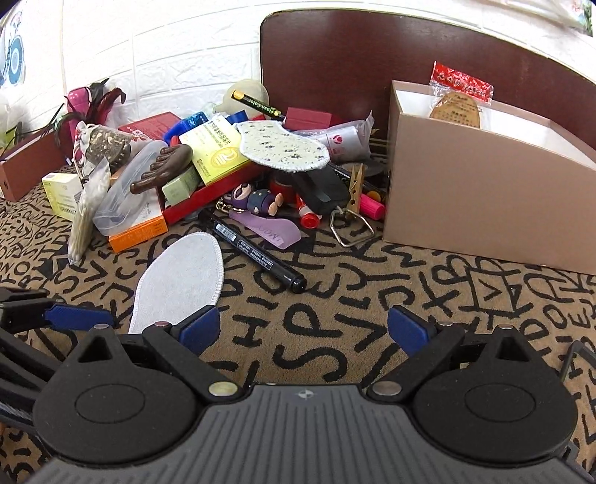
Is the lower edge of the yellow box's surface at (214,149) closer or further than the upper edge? Closer.
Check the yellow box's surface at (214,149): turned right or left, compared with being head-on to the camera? Left.
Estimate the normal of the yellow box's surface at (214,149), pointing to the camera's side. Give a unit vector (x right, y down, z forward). [-0.10, -0.53, -0.84]
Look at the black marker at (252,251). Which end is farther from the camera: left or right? Left.
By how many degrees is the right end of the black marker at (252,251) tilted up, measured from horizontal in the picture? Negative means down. -35
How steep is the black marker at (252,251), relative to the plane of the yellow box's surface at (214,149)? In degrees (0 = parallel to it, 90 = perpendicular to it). 11°.
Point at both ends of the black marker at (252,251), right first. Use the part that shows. (306,287) and (199,212)
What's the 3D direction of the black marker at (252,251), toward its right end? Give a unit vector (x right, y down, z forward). [0.72, 0.41, -0.56]
